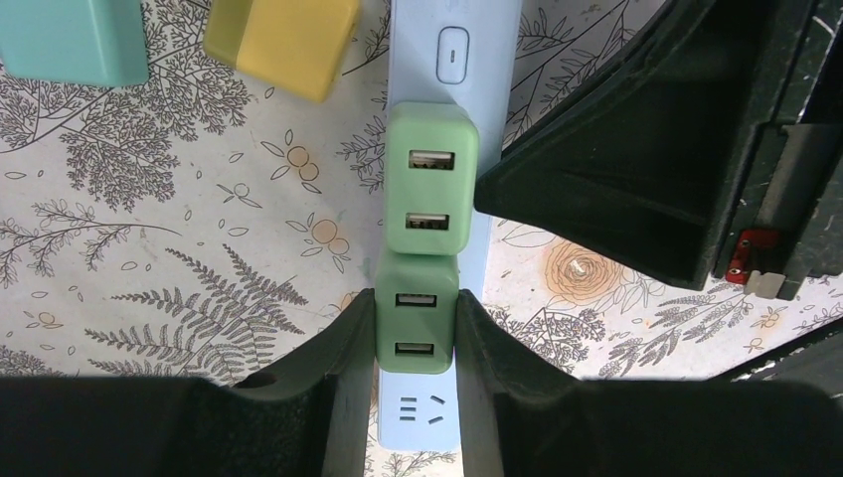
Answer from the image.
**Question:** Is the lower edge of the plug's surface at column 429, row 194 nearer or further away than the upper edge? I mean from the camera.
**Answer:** further away

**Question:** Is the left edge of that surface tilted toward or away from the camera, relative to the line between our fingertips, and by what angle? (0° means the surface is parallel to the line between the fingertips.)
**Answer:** 0 deg

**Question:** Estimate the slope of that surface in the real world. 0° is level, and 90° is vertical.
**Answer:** 1 deg

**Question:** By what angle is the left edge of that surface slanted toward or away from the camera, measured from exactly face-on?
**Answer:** 1 deg toward

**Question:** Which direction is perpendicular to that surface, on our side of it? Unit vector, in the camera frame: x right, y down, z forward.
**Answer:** (0.00, 0.39, -0.92)

